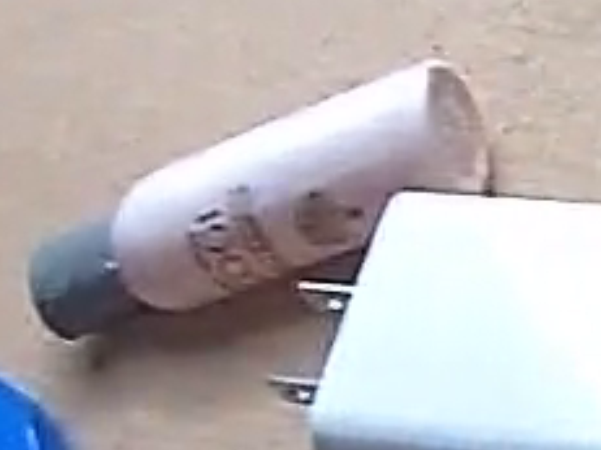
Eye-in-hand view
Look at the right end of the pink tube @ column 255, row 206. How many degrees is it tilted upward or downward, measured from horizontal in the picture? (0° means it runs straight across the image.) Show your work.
Ends: right column 475, row 106; left column 39, row 313
Result: Up by 25 degrees.
